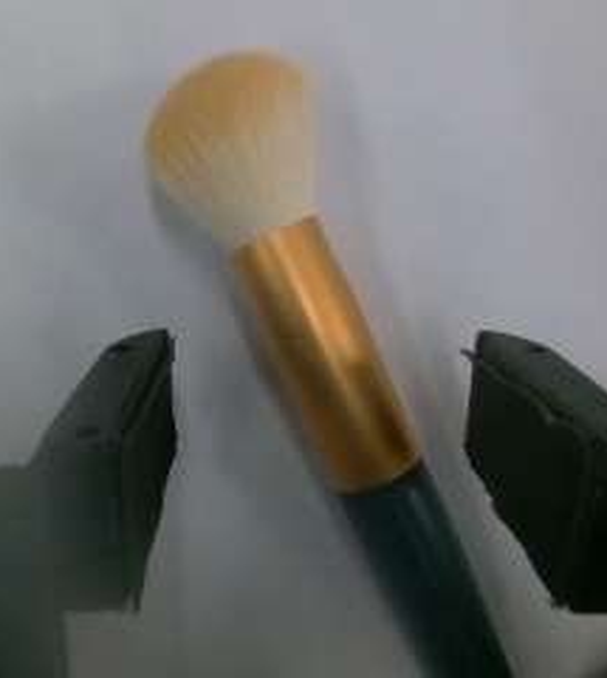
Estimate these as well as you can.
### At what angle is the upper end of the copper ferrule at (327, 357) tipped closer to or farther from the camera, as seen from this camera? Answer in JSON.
{"direction": "closer", "degrees": 12}

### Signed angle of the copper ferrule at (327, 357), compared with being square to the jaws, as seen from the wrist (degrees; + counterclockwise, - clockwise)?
27

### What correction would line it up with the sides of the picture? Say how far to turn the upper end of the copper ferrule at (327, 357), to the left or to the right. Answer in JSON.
{"turn": "right", "degrees": 26}

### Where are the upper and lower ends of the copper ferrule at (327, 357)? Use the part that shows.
(268, 235) and (387, 482)

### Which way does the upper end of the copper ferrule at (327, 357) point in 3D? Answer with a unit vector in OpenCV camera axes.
[-0.43, -0.89, -0.16]

